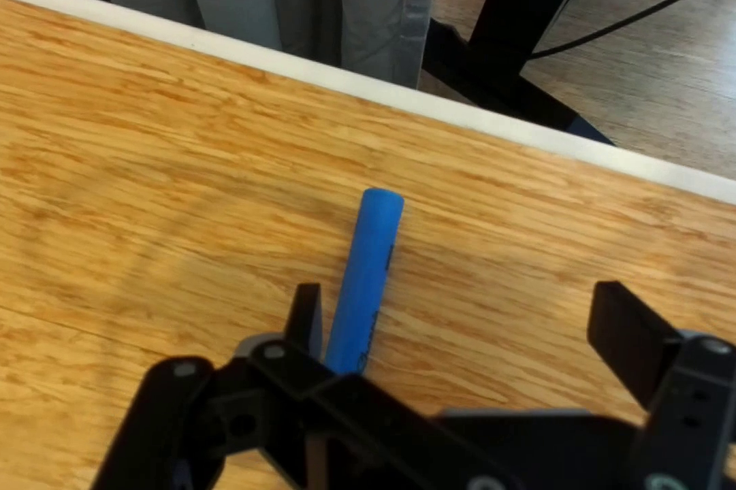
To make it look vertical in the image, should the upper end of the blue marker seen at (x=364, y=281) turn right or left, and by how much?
turn it 13° left
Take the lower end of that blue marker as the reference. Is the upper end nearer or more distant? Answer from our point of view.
more distant
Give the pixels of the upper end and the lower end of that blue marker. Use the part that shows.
(x=385, y=190) and (x=342, y=374)
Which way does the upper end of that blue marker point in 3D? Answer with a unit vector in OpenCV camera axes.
[0.22, -0.95, 0.21]
